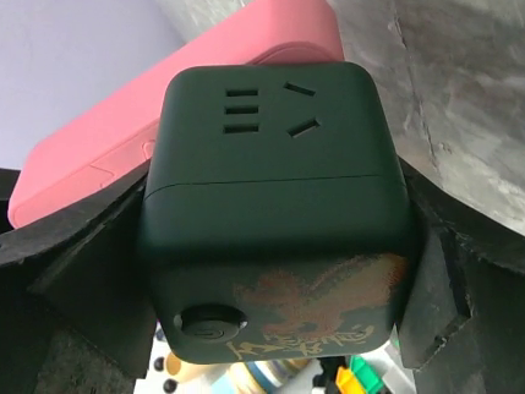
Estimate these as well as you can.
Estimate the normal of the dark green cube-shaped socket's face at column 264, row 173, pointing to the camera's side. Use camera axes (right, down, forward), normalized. x=-0.08, y=-0.52, z=-0.85
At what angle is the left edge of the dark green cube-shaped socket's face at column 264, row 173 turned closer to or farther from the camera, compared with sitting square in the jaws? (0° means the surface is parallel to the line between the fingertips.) 1 degree farther.
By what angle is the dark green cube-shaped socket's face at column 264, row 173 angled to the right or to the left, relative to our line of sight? 5 degrees left.
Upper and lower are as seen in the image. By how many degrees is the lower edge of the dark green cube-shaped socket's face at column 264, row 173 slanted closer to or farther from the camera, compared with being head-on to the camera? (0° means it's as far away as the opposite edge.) 34 degrees closer.
